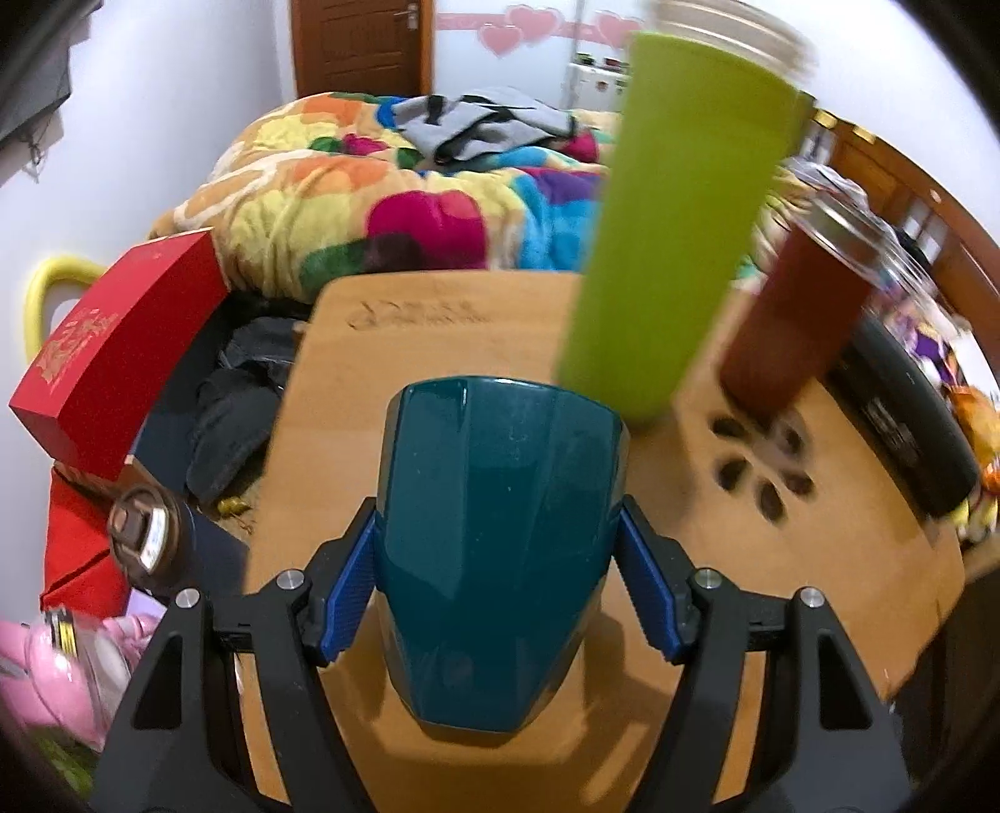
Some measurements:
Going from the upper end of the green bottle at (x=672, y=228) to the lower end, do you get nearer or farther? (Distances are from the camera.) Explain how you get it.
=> Ends: lower (x=608, y=411); upper (x=713, y=47)
Axis, upper to lower (right, down, forward): (-0.03, 0.61, 0.79)
Result: farther
